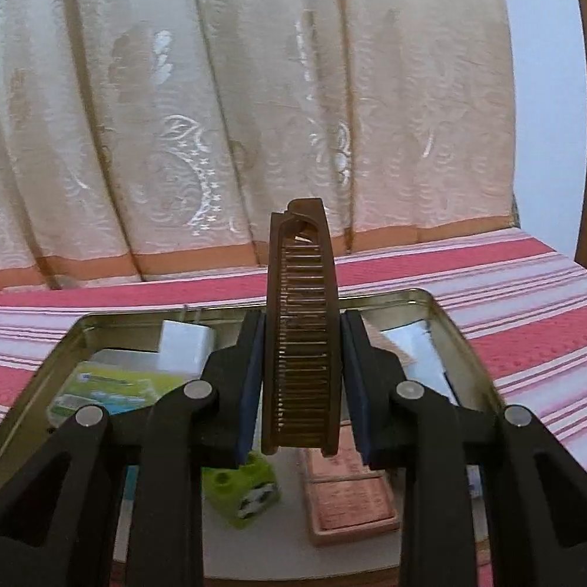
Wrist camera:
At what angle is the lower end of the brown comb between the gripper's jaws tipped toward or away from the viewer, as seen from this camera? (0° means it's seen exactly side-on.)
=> toward the viewer by 29°
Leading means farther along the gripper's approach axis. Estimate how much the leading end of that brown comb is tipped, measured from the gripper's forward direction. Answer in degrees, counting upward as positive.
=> 35
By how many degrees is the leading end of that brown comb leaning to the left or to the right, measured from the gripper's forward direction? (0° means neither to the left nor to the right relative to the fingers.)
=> to the left by 1°
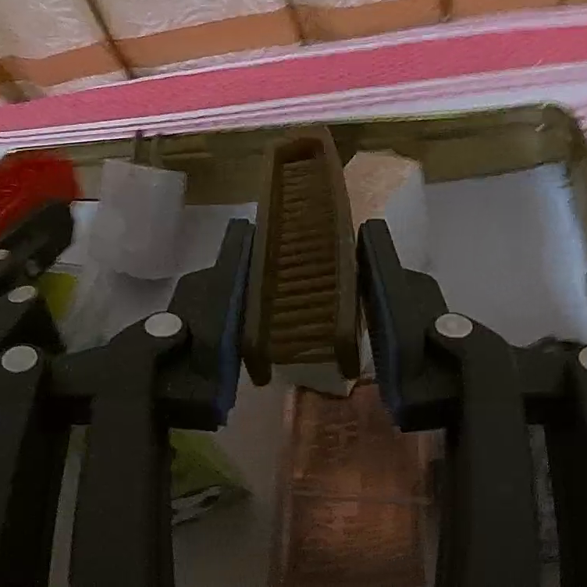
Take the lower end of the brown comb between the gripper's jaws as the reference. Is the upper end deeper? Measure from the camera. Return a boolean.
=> true
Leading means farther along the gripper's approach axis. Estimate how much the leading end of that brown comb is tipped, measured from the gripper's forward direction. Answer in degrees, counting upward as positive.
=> 21
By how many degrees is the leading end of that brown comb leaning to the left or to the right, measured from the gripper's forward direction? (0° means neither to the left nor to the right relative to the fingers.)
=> to the left by 1°
